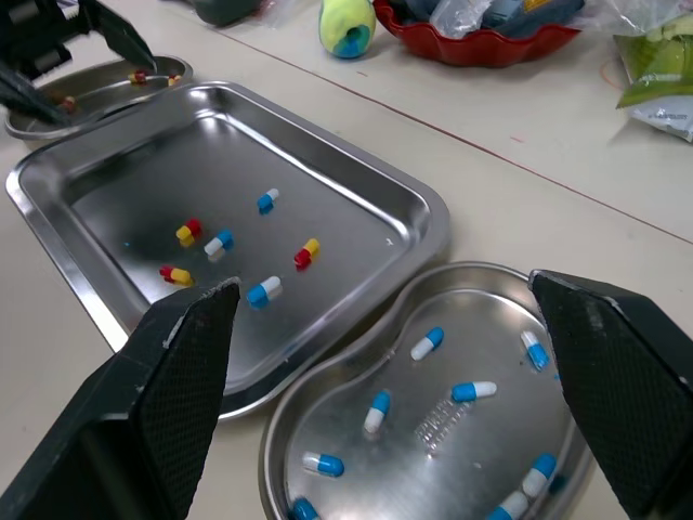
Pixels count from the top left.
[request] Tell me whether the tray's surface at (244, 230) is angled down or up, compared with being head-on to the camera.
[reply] up
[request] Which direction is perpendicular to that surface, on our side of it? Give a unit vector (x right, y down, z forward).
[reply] x=-0.04, y=-0.67, z=-0.74
